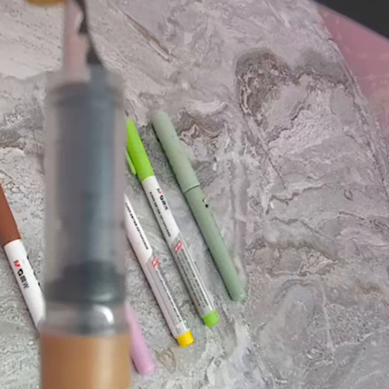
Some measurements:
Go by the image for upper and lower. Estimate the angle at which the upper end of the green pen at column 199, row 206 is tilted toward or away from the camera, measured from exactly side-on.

away by 8°

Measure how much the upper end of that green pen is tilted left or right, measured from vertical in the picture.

left by 24°

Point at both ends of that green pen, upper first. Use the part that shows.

column 156, row 111 and column 241, row 301

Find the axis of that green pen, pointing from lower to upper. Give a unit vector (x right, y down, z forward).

x=-0.43, y=-0.89, z=0.15

